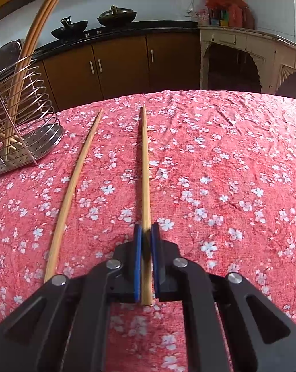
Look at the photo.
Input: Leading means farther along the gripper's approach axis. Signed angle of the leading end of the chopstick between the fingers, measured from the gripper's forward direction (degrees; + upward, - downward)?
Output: 34
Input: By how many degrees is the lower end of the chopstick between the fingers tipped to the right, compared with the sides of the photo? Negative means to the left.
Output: 1
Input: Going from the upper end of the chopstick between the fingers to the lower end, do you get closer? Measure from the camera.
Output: yes
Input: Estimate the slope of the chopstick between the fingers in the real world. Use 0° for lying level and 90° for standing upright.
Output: 1 deg
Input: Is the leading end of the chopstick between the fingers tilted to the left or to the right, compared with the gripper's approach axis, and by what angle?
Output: to the left by 1 deg
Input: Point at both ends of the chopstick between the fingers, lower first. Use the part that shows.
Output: x=147, y=305 and x=144, y=104
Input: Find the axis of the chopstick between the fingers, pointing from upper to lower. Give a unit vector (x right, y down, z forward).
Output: (0.02, 0.75, -0.66)
